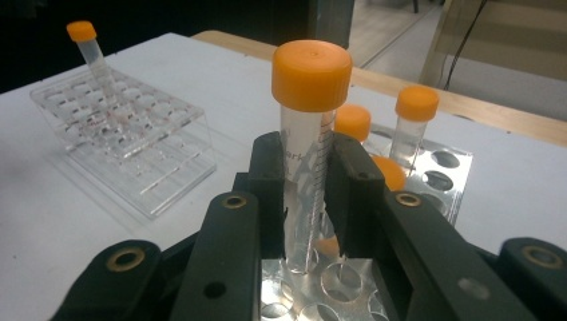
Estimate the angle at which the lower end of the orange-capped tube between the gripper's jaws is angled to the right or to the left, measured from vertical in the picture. 2 degrees to the left
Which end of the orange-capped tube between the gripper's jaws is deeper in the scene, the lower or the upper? the lower end
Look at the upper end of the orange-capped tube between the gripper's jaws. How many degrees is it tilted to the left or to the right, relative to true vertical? 1 degree to the left
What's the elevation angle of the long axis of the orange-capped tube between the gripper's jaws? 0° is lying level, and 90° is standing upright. 87 degrees
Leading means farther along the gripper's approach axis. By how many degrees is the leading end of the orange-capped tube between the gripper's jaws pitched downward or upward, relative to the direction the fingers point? 69 degrees downward
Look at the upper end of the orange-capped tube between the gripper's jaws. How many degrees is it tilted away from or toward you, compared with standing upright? 3 degrees away from me
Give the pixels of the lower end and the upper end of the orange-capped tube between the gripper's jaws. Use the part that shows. column 301, row 272 and column 310, row 40
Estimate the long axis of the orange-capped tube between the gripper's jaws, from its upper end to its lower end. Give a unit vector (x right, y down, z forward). (0.02, 0.77, 0.63)
